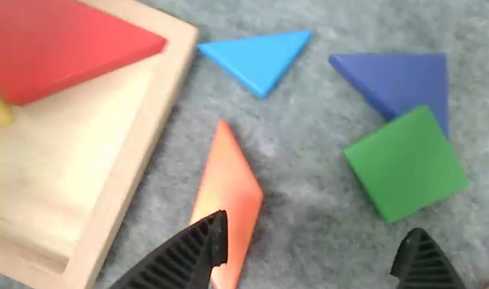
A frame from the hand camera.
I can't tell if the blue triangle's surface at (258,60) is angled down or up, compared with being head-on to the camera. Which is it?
Up.
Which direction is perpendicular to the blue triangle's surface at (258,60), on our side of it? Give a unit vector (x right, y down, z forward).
(-0.01, -0.12, -0.99)
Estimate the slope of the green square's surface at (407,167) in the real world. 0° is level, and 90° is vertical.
15°.
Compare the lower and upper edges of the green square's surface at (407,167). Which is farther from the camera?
The lower edge.
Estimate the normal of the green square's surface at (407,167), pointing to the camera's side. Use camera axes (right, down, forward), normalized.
(-0.16, 0.08, -0.98)
